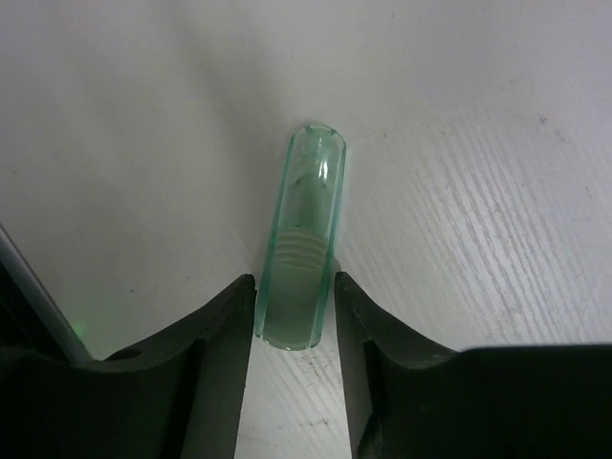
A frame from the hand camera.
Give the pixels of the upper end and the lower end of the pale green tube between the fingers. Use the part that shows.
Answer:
x=322, y=125 and x=284, y=349
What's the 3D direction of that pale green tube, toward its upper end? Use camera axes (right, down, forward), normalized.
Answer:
[0.17, -0.98, -0.11]
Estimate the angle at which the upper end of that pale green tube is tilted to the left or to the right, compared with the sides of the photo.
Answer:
10° to the right.
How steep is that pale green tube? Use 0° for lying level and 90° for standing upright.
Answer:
6°.
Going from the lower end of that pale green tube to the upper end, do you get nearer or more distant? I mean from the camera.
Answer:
Nearer.
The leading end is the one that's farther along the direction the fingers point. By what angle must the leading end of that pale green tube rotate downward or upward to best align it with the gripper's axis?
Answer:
Turn it 47° downward.
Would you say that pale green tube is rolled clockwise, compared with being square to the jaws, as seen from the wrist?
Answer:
Yes.
